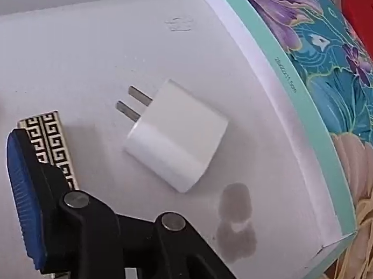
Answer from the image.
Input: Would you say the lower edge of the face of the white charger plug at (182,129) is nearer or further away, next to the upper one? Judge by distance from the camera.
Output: Nearer.
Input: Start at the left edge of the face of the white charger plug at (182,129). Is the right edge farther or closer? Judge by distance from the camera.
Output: Farther.
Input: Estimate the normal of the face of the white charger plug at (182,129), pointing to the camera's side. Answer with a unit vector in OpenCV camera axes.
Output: x=0.37, y=-0.43, z=-0.83
